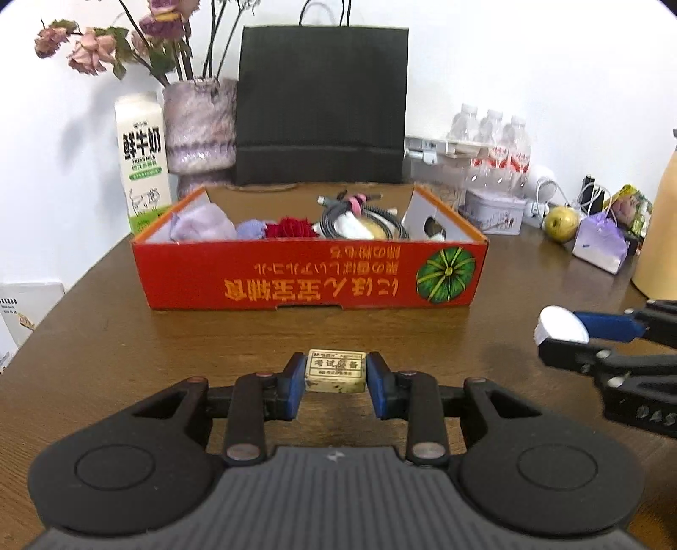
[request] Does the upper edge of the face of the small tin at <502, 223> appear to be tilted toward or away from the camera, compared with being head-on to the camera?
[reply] Toward the camera.
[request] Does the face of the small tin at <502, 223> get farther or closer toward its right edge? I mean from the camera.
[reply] Farther.
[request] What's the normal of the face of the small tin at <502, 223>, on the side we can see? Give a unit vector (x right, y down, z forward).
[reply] [0.17, 0.39, -0.91]
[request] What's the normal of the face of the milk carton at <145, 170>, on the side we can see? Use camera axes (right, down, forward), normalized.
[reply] [0.66, 0.36, -0.66]
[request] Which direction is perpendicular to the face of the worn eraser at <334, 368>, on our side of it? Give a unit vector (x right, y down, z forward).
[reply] [-0.02, -0.86, -0.51]
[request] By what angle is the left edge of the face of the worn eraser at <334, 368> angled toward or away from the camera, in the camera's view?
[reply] 2° away from the camera.
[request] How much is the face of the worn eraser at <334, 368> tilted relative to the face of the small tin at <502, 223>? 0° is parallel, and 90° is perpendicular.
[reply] 83°.
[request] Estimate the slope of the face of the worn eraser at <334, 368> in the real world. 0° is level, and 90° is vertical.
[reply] 4°.
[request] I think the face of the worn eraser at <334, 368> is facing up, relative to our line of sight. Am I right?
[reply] Yes.
